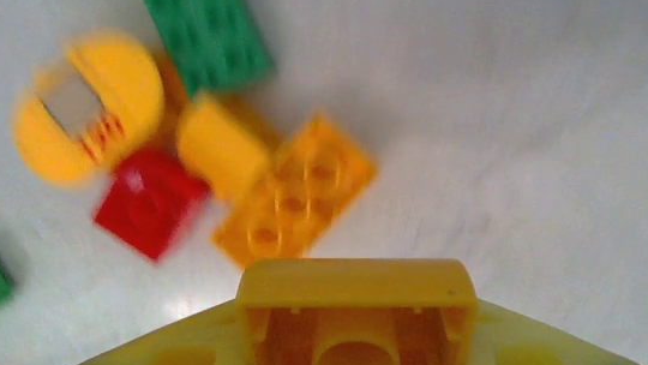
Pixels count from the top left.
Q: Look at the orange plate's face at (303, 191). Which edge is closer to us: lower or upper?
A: upper
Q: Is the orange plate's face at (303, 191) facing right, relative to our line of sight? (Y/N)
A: N
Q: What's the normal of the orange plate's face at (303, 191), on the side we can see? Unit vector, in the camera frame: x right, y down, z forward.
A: x=-0.19, y=0.17, z=-0.97
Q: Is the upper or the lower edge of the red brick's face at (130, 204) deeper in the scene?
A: lower
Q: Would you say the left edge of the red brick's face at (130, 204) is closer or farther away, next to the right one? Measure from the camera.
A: farther away
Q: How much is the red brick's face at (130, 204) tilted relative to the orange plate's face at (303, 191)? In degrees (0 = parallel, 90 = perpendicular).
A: 7 degrees
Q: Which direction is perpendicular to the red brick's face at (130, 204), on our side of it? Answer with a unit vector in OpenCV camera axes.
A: x=-0.11, y=0.26, z=-0.96
